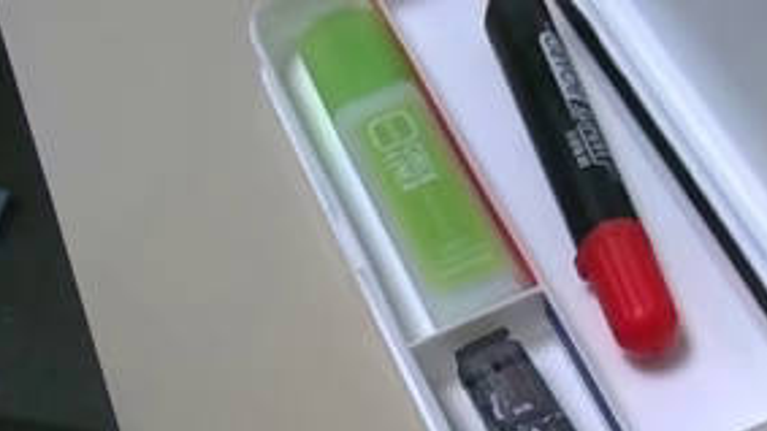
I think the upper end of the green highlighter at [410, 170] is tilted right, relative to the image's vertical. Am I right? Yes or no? No
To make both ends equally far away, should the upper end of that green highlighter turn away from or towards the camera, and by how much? Turn it towards the camera by 47°
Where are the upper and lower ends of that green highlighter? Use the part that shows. [331, 11] and [481, 311]
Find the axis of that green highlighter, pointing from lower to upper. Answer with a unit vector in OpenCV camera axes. (-0.30, -0.64, 0.71)
